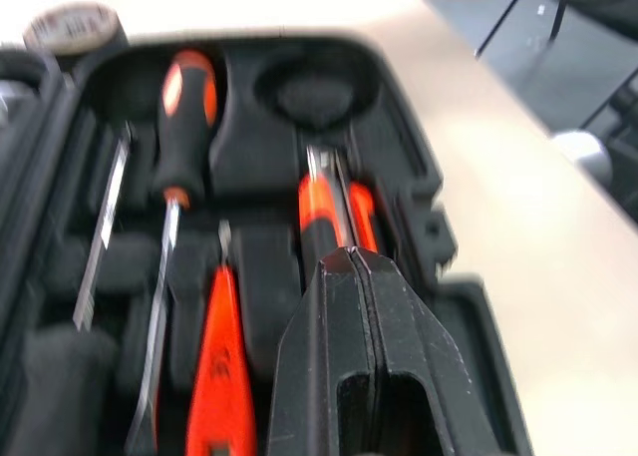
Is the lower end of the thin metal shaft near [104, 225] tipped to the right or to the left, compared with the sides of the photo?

Left.

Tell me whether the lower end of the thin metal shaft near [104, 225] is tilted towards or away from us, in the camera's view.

Towards.

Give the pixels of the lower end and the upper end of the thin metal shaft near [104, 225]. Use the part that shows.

[77, 329] and [130, 124]

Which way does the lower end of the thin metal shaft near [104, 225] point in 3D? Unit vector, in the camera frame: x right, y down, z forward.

x=0.11, y=0.79, z=-0.60

